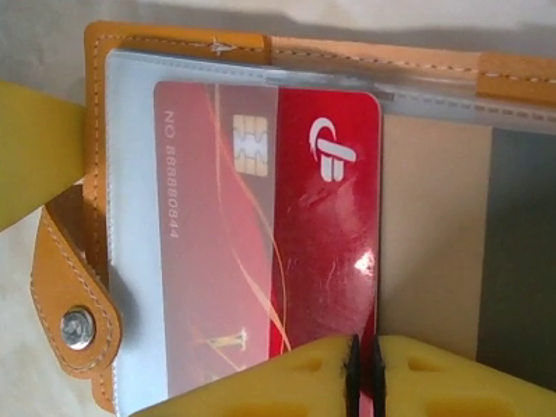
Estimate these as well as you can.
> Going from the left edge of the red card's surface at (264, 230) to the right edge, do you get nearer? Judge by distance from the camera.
yes
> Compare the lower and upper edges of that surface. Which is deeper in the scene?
the lower edge
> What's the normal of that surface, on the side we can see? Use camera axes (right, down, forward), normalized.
x=-0.65, y=0.21, z=-0.73
